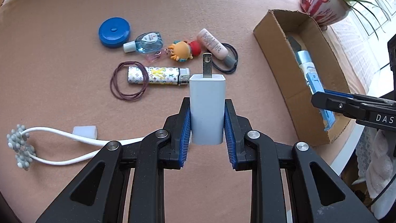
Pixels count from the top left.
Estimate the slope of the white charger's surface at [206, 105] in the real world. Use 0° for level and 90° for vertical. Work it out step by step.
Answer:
Normal (right, down, forward): [-0.15, 0.22, -0.96]
Up: [0.28, -0.19, -0.94]
Result: 34°
